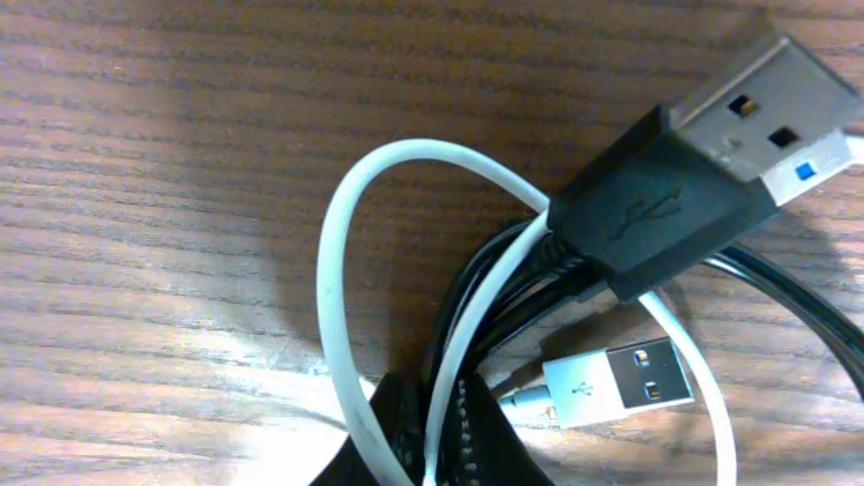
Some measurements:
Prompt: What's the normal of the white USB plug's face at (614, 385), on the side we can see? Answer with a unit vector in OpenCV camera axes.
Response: [-0.04, 0.25, -0.97]

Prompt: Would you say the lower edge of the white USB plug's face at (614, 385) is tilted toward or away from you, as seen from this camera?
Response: Away

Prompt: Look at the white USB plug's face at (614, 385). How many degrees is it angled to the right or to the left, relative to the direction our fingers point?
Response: 2 degrees left

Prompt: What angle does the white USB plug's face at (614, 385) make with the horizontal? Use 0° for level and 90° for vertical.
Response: 7 degrees

